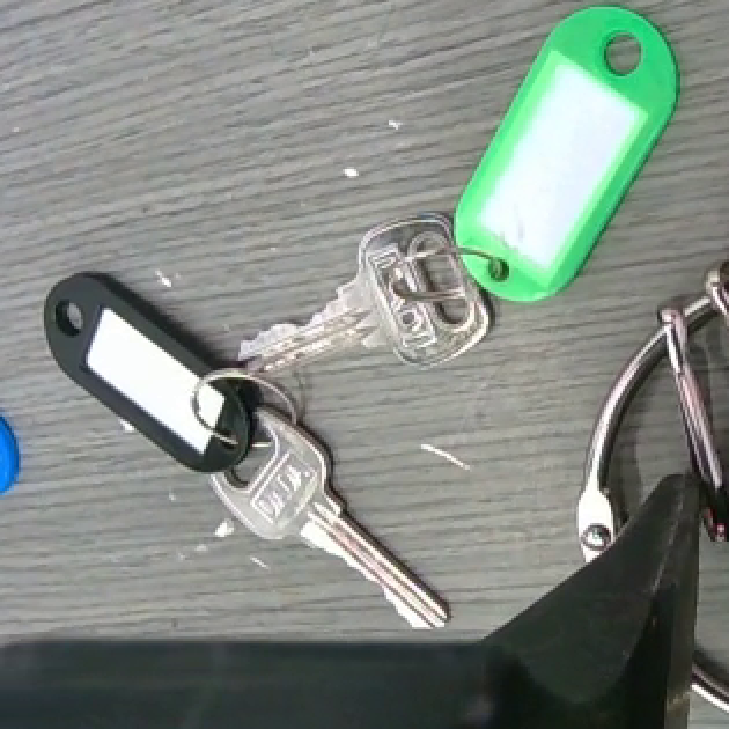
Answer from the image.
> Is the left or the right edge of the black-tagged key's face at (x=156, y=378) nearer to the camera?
right
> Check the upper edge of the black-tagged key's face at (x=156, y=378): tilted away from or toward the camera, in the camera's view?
toward
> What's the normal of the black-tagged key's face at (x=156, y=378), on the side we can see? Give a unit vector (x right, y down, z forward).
[-0.58, 0.19, -0.79]
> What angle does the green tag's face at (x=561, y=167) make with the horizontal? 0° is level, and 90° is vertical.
1 deg
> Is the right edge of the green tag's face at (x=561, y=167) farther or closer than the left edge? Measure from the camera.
closer
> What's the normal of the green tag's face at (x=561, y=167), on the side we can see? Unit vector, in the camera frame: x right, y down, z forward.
[-0.54, 0.20, -0.82]
